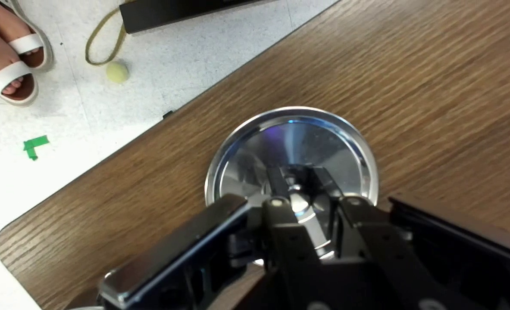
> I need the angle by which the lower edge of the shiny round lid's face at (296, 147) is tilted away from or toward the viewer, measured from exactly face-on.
12° away.
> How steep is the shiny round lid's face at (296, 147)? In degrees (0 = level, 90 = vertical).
4°.
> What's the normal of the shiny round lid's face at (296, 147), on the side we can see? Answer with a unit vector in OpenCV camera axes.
(-0.01, 0.23, -0.97)
